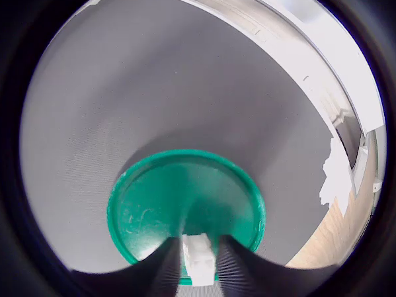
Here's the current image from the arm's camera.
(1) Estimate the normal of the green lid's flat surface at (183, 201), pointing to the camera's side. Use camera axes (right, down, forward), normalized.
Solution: [0.11, 0.00, -0.99]
